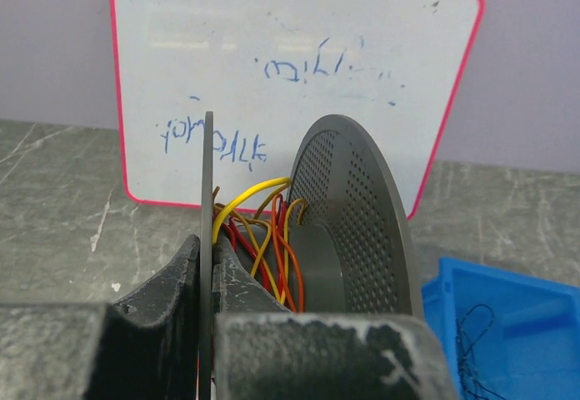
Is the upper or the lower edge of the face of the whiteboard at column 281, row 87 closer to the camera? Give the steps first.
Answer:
Normal (right, down, forward): (0.08, 0.46, -0.89)
Result: Upper.
